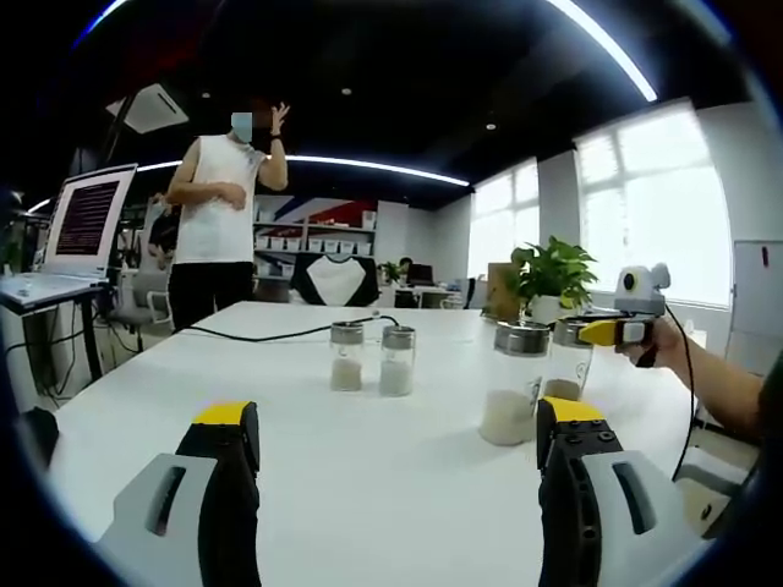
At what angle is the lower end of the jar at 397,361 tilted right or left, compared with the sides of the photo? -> 2 degrees left
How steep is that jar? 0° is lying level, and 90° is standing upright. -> 88 degrees
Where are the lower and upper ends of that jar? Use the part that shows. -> 396,396 and 398,325
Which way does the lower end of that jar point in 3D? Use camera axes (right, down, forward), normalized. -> x=-0.04, y=1.00, z=0.05
